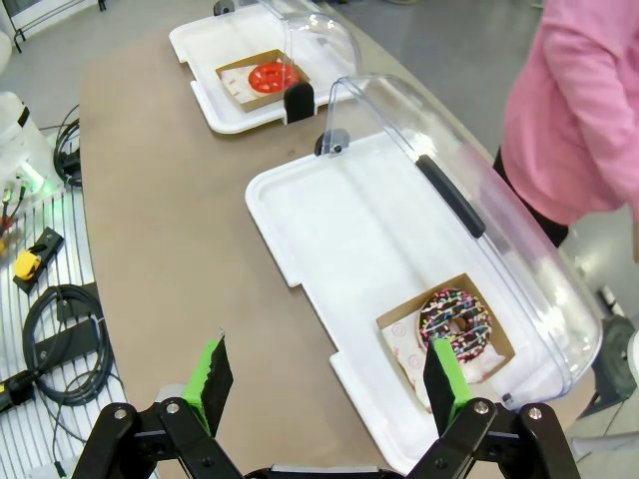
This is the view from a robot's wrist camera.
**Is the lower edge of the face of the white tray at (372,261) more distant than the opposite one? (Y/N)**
N

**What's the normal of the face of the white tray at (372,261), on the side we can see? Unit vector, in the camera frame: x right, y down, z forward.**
(0.05, -0.49, -0.87)

